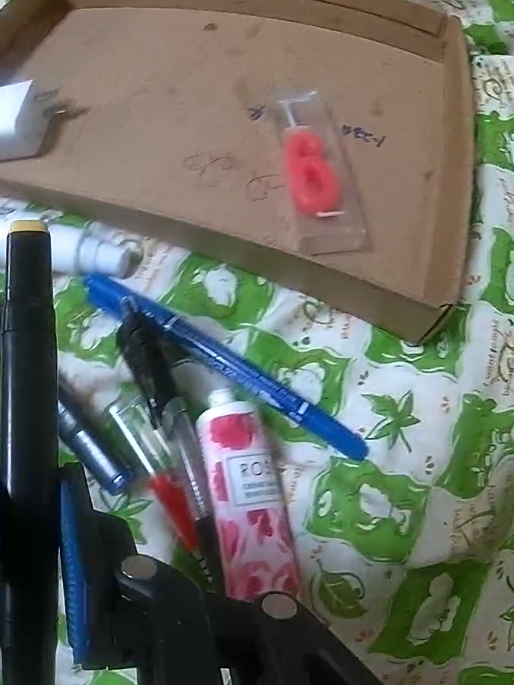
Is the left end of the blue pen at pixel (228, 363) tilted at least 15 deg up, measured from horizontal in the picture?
yes

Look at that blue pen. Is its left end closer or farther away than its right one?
farther away

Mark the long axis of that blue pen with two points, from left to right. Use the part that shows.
(84, 275) and (365, 457)

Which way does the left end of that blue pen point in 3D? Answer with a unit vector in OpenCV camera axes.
[-0.85, -0.50, 0.19]

